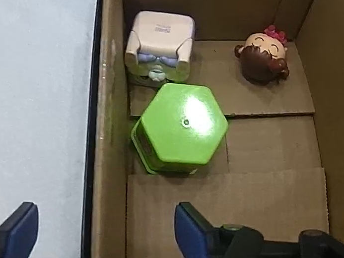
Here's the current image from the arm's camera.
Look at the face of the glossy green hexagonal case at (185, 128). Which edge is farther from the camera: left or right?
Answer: The right edge
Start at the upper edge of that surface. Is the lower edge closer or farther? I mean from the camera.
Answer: Closer
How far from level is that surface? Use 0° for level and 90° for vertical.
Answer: 12 deg
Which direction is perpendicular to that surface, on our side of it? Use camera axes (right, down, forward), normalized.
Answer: [0.15, -0.23, -0.96]
